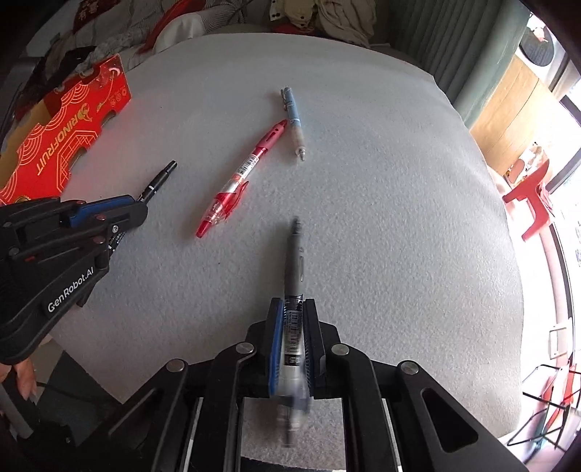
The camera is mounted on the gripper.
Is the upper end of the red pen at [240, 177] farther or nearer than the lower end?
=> farther
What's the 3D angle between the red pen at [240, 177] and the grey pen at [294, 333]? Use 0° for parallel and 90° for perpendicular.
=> 21°
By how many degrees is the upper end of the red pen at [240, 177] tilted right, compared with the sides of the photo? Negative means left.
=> 35
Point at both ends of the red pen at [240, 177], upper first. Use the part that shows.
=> [285, 118] and [201, 239]
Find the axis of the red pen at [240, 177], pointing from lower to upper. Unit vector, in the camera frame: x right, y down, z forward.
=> [0.36, -0.82, 0.45]
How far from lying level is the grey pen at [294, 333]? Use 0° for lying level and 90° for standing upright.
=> 3°
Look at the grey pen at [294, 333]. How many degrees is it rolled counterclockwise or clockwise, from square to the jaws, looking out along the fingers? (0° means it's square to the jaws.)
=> 0°
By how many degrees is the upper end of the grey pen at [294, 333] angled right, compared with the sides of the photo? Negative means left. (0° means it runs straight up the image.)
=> 0
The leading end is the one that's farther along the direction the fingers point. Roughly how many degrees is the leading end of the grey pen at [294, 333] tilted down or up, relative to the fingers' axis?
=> 49° up
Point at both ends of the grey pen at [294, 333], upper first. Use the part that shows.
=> [294, 218] and [293, 445]
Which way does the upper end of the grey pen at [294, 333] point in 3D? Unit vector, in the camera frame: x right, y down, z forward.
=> [0.01, -0.87, 0.50]
